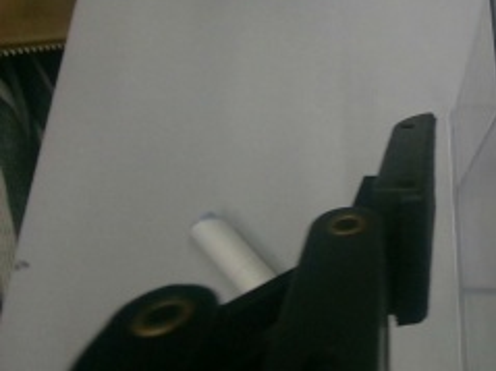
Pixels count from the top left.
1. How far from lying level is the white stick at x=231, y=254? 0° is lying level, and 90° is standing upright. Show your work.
Ends: upper x=198, y=221; lower x=263, y=287
Axis, lower to upper (right, down, forward): x=-0.64, y=-0.66, z=0.39
Up: x=-0.27, y=-0.22, z=-0.94
Result: 3°
